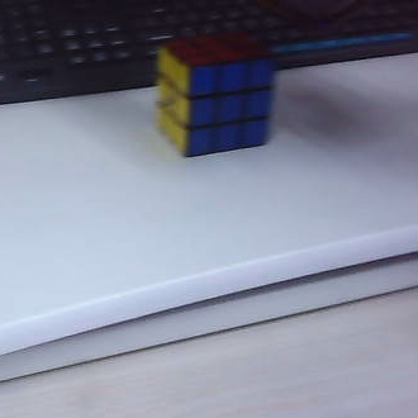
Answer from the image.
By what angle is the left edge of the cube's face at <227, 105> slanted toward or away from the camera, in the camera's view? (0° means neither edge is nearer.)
Toward by 26°

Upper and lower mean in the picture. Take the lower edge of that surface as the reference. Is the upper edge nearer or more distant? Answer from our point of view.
Nearer

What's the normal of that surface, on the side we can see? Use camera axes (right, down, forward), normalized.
(0.39, 0.44, -0.81)

